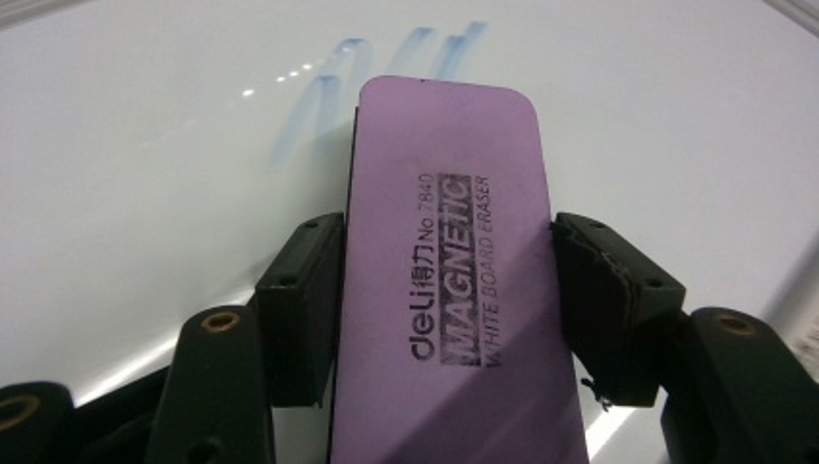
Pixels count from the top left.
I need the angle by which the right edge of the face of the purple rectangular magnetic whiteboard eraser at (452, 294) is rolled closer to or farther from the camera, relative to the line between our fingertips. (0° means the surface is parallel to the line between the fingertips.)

7° farther

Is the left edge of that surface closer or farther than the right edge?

closer

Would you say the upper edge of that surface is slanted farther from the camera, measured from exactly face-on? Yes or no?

yes

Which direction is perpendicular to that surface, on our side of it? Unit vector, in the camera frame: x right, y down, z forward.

(0.12, -0.42, -0.90)

